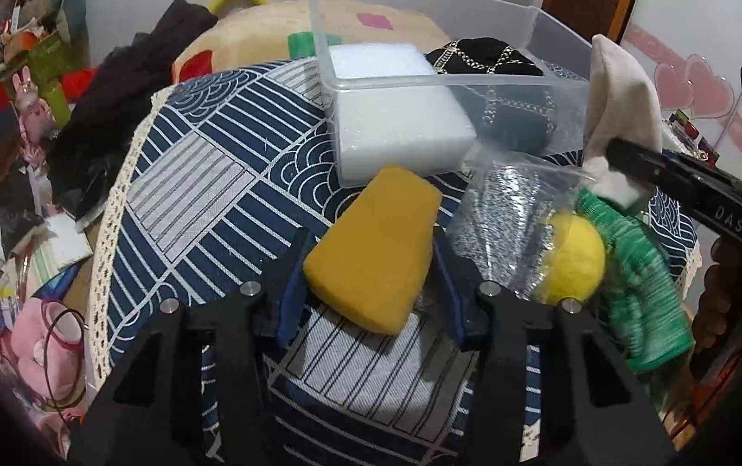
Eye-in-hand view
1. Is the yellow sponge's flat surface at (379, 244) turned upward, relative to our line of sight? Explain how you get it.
Normal (right, down, forward): [0.19, -0.47, -0.86]
Result: yes
